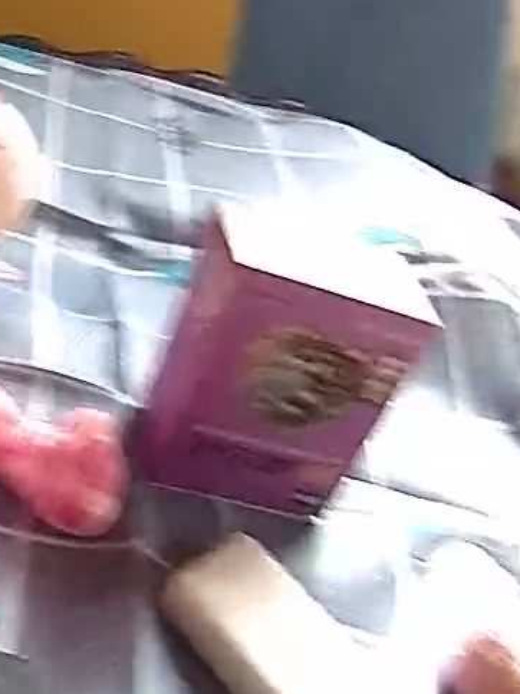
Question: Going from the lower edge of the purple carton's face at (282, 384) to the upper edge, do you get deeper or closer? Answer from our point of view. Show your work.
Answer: Normal (right, down, forward): [0.19, 0.56, -0.80]
Result: Closer.

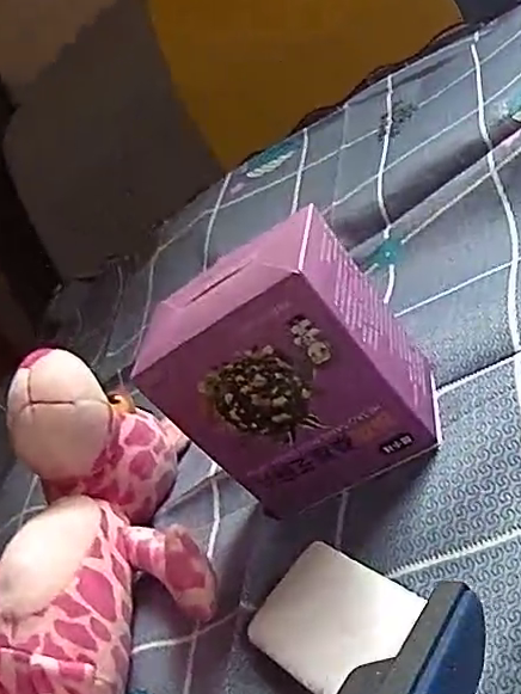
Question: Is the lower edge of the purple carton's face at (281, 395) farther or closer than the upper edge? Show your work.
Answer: Normal (right, down, forward): [-0.12, 0.60, -0.79]
Result: Farther.

